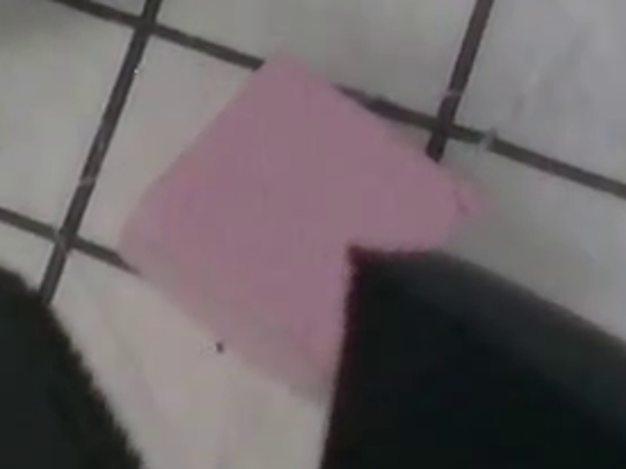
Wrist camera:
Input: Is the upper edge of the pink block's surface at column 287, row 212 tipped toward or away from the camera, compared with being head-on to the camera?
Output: Away from the camera.
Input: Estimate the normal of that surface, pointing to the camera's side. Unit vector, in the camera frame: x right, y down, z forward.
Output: [0.14, -0.17, -0.97]
